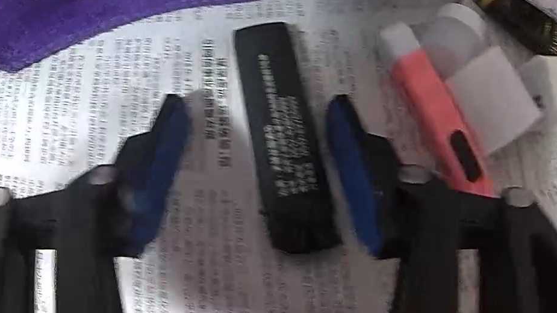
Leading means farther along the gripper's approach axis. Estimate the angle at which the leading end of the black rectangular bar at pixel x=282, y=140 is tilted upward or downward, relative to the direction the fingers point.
42° upward

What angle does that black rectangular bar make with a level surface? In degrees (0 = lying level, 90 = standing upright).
2°

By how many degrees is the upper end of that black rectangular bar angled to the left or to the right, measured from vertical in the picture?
13° to the left

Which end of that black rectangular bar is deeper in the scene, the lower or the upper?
The upper end

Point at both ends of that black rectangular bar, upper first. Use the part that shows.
x=257, y=24 and x=308, y=254

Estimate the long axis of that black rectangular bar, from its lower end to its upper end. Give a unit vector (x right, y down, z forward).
[-0.21, -0.97, 0.15]

